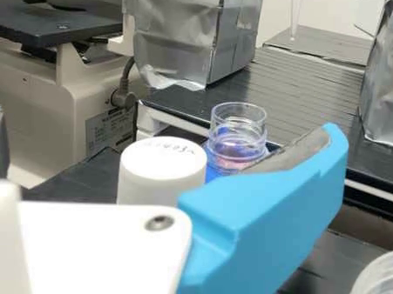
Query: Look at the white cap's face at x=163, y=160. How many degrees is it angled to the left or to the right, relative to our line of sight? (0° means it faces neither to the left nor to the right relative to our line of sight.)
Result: right by 6 degrees
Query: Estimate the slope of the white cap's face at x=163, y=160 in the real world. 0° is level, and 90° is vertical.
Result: 83 degrees
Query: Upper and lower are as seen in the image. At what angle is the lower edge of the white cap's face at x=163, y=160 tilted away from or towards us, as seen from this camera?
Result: towards by 54 degrees
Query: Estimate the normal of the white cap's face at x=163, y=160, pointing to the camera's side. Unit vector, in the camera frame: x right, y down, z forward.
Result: (0.10, -0.82, -0.56)
